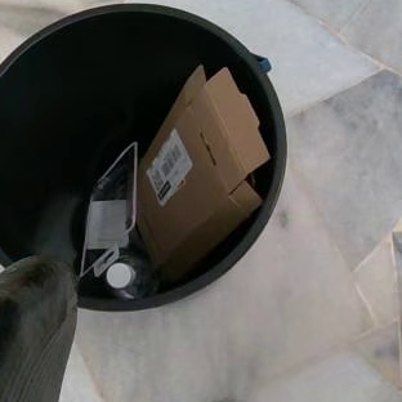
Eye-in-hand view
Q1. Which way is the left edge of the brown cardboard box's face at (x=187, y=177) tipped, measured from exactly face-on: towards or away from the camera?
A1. away

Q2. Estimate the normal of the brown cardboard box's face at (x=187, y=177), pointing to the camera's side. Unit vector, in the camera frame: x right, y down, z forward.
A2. x=-0.85, y=0.18, z=-0.50

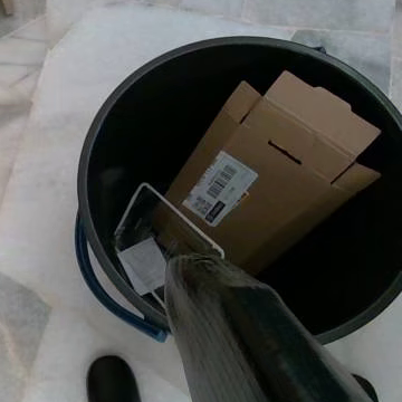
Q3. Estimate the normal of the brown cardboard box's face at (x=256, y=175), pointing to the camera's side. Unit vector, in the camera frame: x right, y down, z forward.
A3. x=-0.45, y=0.49, z=-0.75

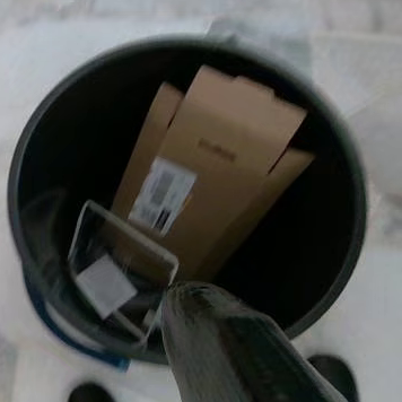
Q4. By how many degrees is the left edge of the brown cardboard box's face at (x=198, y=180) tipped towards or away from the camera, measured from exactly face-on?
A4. 20 deg away

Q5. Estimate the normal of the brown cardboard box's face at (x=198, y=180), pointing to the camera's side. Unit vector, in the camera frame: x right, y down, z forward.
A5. x=-0.29, y=0.56, z=-0.77

